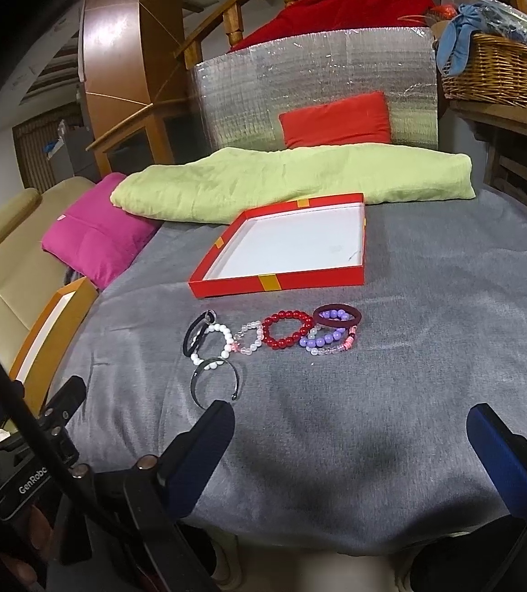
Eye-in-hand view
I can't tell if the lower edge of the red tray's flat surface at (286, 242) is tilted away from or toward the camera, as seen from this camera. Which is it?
toward the camera
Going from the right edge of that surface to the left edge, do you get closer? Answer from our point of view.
no
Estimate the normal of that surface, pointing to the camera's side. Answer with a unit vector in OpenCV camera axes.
[-0.31, -0.75, -0.59]
